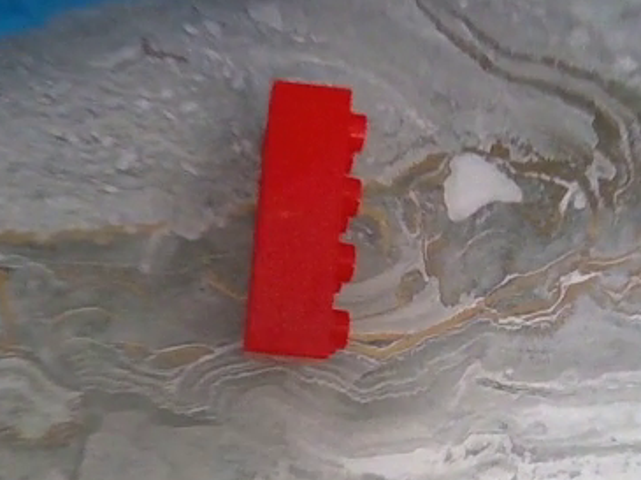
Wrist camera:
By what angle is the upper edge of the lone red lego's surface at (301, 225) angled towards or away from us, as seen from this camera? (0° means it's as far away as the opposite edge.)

Away from us by 15 degrees.

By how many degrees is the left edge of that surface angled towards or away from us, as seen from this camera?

Towards us by 4 degrees.

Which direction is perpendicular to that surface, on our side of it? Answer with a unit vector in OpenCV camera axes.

x=0.10, y=-0.24, z=-0.97

